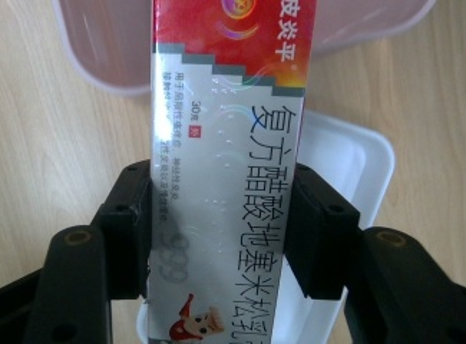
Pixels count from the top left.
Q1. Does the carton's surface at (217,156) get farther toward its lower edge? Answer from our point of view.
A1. yes

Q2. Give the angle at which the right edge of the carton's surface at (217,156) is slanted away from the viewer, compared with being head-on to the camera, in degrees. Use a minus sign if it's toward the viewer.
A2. 2

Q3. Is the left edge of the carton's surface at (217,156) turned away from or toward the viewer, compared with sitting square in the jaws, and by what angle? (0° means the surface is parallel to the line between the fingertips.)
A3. 4° away from the viewer

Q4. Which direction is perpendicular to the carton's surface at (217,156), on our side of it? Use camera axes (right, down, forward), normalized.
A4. x=0.08, y=0.23, z=-0.97

